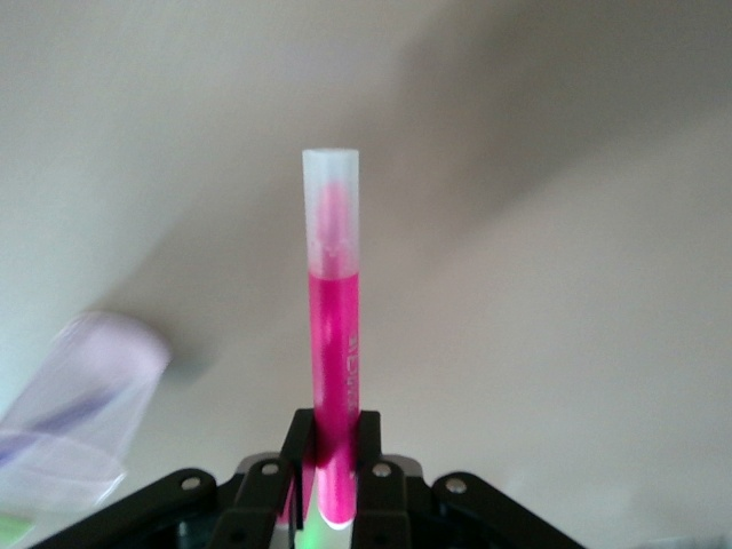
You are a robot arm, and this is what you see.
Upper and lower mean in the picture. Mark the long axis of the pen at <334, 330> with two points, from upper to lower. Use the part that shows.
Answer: <331, 149> and <337, 528>
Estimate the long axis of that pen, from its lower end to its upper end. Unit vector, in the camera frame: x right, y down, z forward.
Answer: (0.01, -0.97, -0.26)
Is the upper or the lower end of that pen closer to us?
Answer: Upper
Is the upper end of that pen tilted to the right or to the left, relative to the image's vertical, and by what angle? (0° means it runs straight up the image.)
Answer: Left by 1 degree
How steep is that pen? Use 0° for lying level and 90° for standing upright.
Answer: 29 degrees
